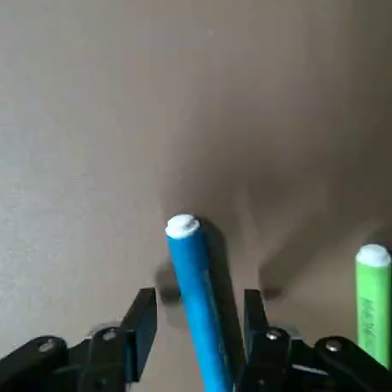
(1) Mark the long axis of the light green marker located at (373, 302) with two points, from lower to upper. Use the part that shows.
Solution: (375, 366) and (370, 244)
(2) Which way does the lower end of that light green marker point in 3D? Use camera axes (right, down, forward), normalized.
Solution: [0.19, 0.94, 0.29]
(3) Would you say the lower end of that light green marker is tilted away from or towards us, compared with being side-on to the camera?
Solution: away from us
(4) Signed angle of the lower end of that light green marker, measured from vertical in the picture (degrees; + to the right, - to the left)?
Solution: 2
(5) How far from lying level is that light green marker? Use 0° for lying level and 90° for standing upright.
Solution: 1°
